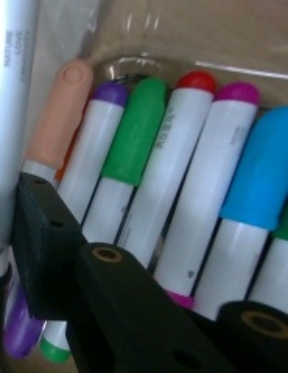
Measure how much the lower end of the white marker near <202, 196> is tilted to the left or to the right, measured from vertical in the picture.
20° to the left
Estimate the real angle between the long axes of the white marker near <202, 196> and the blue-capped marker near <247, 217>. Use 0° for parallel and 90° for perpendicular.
3°
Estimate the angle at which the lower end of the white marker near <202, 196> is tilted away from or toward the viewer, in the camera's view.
5° toward the viewer
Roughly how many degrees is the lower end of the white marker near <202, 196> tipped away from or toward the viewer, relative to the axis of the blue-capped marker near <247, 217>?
2° toward the viewer
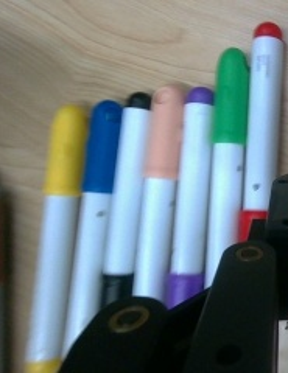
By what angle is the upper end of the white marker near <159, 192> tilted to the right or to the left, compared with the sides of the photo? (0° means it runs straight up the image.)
6° to the right
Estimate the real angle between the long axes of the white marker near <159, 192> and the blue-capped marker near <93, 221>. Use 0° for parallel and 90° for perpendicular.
1°
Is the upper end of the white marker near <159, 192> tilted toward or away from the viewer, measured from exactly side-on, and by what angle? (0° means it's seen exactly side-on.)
0°
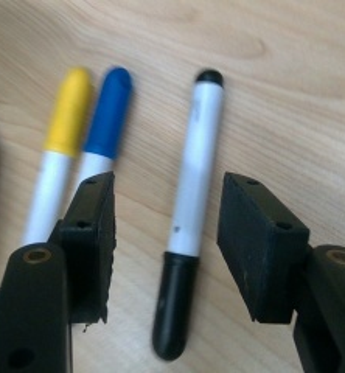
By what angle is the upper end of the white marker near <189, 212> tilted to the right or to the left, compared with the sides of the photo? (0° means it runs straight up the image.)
10° to the right
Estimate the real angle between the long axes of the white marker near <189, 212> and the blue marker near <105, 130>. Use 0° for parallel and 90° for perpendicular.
4°
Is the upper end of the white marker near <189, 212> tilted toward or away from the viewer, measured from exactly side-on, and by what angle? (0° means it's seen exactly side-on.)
5° away from the viewer
